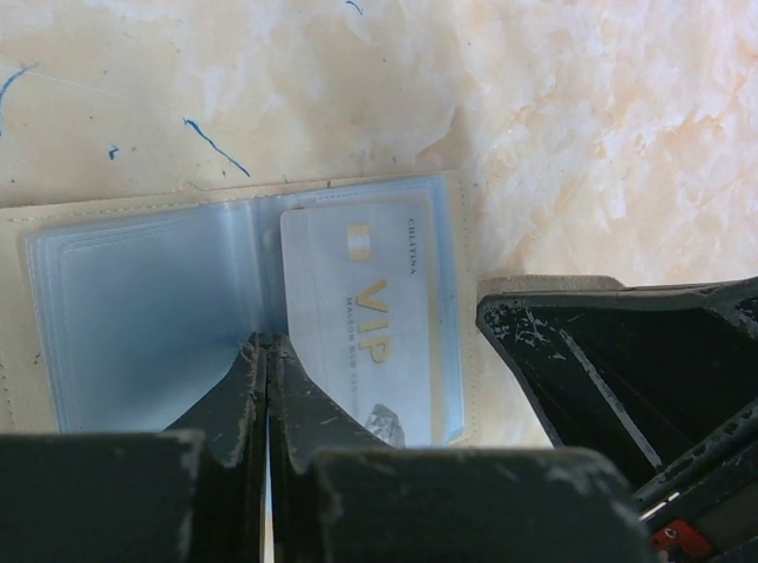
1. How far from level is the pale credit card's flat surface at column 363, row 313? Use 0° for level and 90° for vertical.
3°.
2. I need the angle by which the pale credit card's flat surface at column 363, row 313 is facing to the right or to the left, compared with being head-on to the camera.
39° right.
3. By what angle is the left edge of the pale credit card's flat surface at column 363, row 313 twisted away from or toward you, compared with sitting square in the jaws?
28° toward.
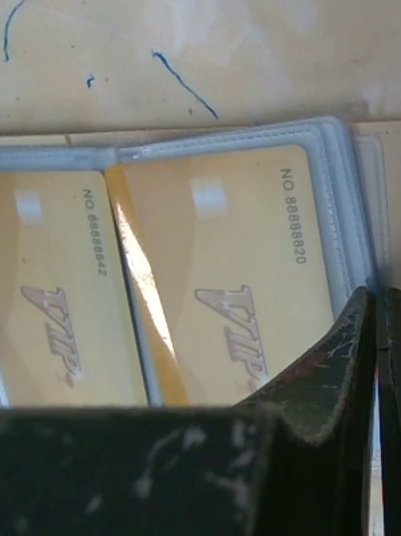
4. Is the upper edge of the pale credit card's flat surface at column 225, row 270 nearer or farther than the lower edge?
Nearer.
